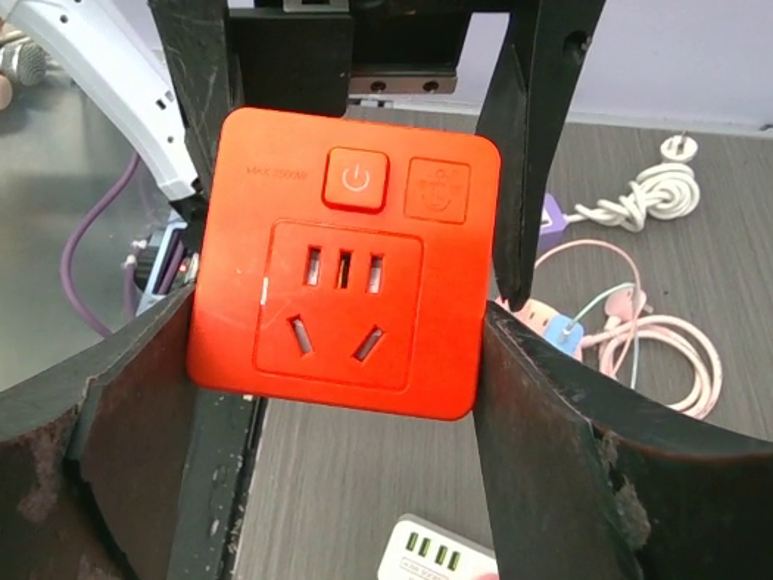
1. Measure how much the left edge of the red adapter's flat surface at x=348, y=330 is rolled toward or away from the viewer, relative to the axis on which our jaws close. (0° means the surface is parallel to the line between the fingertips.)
0 degrees.
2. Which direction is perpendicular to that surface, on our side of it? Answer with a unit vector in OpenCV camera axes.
x=0.05, y=-0.04, z=-1.00
